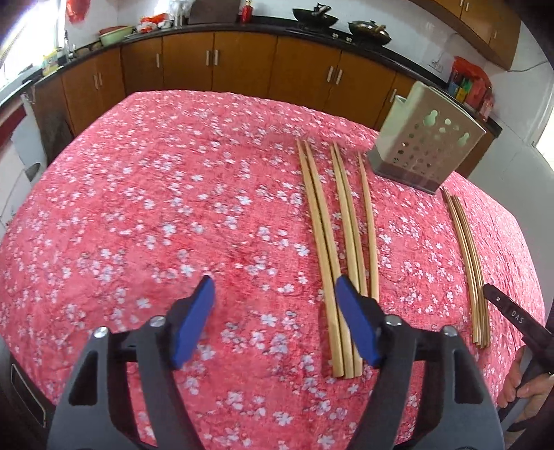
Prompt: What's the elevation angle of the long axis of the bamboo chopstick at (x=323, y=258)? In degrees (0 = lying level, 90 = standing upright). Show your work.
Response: Ends: lower (x=338, y=377); upper (x=298, y=140)
Axis, upper to lower (right, down, forward): [0.05, 0.81, -0.58]
Up: [0.17, -0.57, -0.80]
Result: 0 deg

